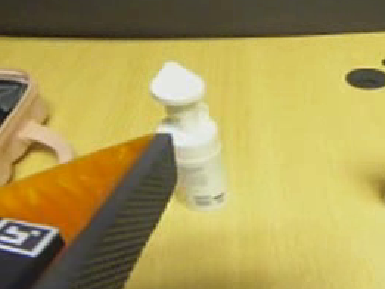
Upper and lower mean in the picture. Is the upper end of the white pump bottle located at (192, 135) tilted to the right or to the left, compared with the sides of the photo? left
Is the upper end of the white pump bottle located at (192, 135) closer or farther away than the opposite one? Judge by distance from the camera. closer
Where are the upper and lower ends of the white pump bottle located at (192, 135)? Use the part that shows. (174, 61) and (213, 209)
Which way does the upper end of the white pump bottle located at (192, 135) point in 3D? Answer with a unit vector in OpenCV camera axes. x=-0.16, y=-0.69, z=-0.71
